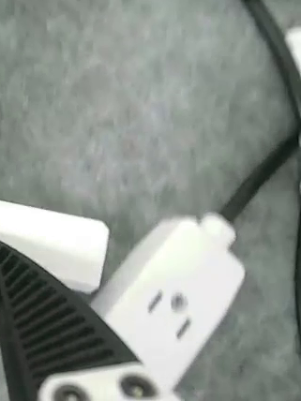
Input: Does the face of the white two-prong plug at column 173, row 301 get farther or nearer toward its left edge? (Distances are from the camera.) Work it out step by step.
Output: Normal (right, down, forward): (0.40, -0.09, -0.91)
Result: nearer
